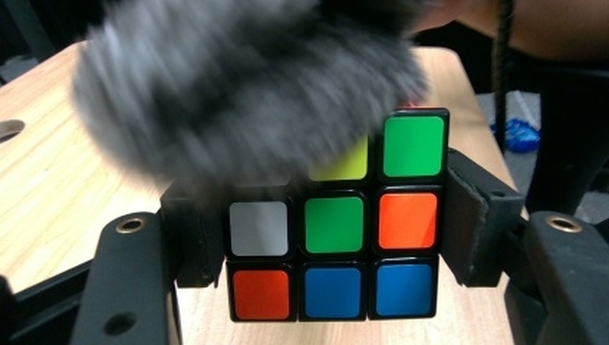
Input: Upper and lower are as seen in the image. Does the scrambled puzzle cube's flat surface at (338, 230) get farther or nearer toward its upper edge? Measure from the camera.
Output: Nearer.
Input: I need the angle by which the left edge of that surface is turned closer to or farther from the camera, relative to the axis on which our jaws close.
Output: 0 deg.
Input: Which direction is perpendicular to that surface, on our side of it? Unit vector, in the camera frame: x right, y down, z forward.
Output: [0.01, 0.18, -0.98]
